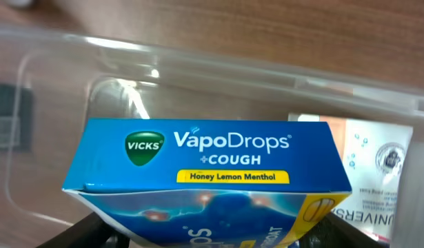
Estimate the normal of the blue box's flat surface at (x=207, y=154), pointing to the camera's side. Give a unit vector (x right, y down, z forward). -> [-0.03, -0.58, -0.81]
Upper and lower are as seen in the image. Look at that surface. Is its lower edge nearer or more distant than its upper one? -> nearer
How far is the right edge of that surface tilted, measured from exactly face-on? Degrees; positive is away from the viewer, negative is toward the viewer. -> -3
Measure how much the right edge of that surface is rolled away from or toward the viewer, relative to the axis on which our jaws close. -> 0 degrees
